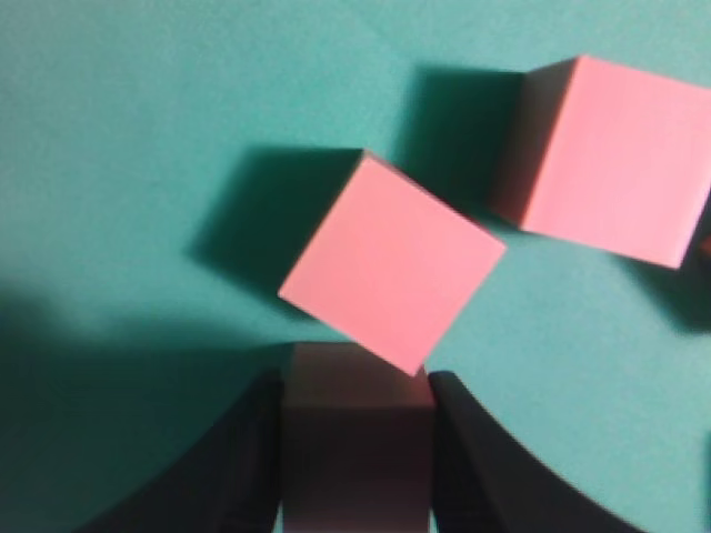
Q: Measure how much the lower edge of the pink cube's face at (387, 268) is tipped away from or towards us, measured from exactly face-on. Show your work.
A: Normal (right, down, forward): x=-0.03, y=0.24, z=-0.97
Result: 14 deg away
